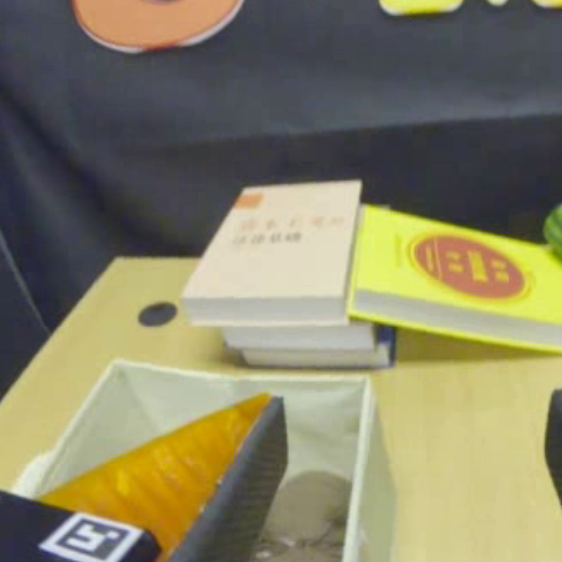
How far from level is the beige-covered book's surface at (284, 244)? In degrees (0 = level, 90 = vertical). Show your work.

Normal (right, down, forward): x=-0.18, y=-0.82, z=-0.54
Up: x=-0.17, y=-0.83, z=-0.53
Result: 1 degree

